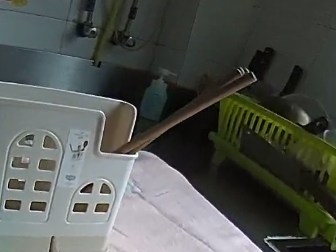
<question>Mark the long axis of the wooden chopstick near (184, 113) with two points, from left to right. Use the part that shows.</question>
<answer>(116, 156) and (252, 72)</answer>
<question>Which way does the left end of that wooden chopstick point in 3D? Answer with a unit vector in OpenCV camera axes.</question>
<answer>(-0.82, 0.52, 0.24)</answer>
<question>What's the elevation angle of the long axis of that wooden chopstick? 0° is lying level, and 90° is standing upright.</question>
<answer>53°</answer>
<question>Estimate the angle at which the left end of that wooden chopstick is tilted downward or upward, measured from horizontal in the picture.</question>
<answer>down by 32°</answer>
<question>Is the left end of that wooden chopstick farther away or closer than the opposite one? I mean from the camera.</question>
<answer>farther away</answer>
